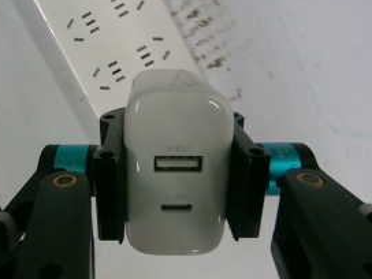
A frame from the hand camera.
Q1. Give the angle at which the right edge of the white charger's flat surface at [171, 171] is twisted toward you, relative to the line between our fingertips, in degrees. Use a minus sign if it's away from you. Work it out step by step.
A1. Normal (right, down, forward): x=0.15, y=0.31, z=-0.94
Line between the fingertips: x=0.99, y=0.00, z=0.17
Result: 1

